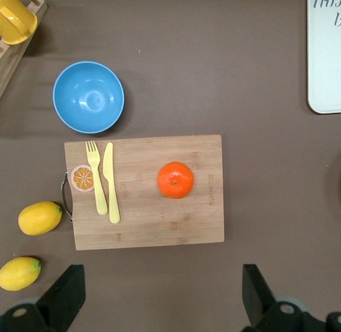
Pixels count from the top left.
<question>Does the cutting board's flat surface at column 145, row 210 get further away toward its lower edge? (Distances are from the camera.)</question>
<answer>Yes</answer>
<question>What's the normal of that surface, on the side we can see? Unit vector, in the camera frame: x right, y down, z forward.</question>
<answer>[0.00, 0.12, -0.99]</answer>
